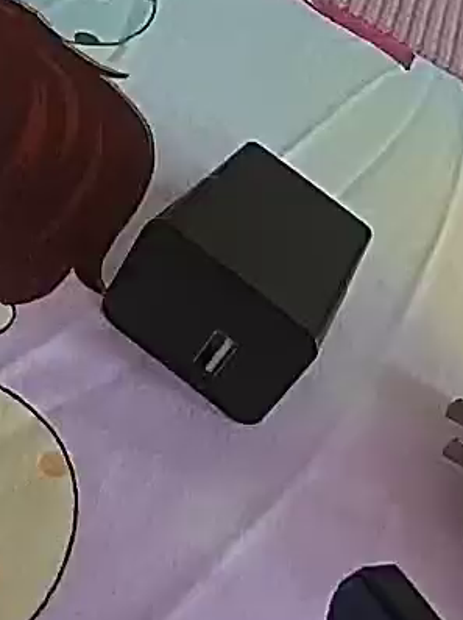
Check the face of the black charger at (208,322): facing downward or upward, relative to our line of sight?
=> down
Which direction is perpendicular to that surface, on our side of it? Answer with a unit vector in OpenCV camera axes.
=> x=-0.37, y=0.45, z=-0.81
